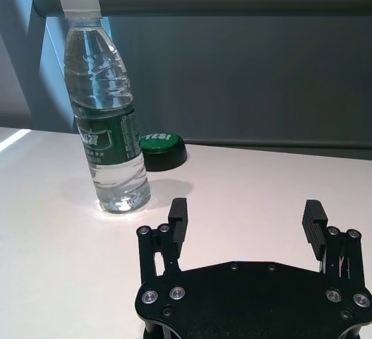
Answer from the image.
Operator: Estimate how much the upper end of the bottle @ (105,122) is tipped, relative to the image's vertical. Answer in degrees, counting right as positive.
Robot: -14
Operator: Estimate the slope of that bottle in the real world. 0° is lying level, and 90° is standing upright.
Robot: 87°.
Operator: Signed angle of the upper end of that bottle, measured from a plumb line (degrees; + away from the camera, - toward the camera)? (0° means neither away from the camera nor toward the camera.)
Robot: 3
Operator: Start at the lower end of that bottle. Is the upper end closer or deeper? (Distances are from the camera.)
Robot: Closer.
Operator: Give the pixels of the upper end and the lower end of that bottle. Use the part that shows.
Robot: (80,19) and (127,211)
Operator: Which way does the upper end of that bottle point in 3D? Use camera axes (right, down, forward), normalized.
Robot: x=-0.10, y=-0.89, z=-0.45
